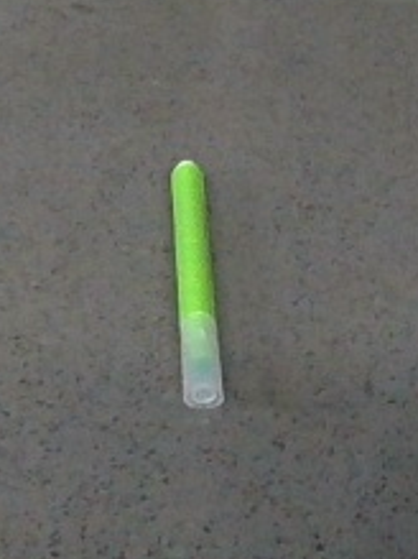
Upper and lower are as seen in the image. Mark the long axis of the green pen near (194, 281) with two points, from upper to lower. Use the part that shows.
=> (186, 161) and (203, 407)
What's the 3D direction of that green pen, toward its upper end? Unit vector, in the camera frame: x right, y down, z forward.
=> (-0.06, -0.73, 0.68)
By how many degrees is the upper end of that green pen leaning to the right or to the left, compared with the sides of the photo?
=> 4 degrees left
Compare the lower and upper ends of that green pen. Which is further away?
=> upper
